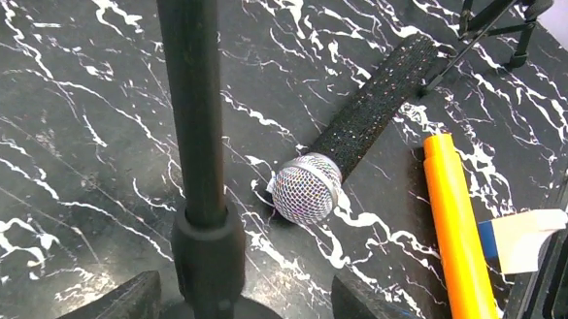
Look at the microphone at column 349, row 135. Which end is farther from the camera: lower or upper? the upper end
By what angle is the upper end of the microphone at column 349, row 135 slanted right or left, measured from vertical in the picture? right by 39 deg
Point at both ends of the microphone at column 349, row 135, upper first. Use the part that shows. column 428, row 37 and column 284, row 217
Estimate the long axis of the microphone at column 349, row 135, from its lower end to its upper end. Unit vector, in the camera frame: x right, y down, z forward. [0.52, -0.57, 0.63]
